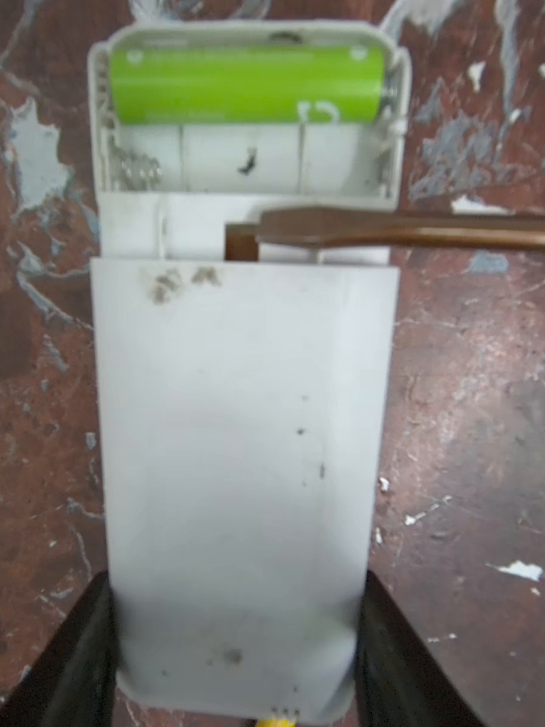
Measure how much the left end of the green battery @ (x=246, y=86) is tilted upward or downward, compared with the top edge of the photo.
1° down.
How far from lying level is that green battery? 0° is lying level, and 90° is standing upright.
0°.
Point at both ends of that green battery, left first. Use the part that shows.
(x=110, y=88) and (x=384, y=84)
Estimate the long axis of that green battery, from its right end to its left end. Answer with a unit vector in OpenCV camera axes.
x=-1.00, y=-0.03, z=0.00
